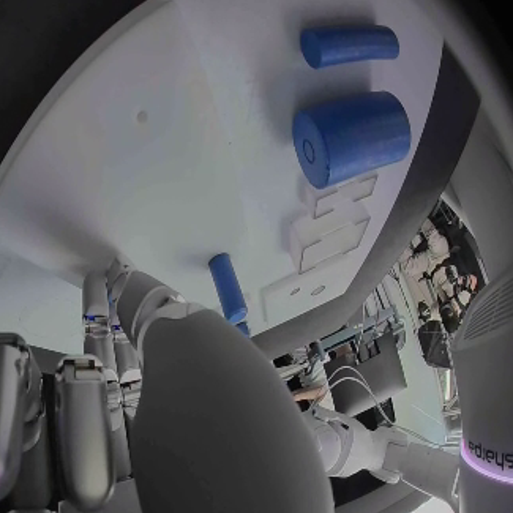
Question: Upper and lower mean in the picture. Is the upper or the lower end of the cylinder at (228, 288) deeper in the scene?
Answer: upper

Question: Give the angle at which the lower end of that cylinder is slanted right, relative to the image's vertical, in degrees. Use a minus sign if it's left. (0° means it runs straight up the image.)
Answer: 18

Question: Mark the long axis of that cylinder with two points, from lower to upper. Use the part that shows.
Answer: (239, 322) and (217, 255)

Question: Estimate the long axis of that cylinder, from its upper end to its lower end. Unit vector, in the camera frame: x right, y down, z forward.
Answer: [0.39, 0.78, -0.49]

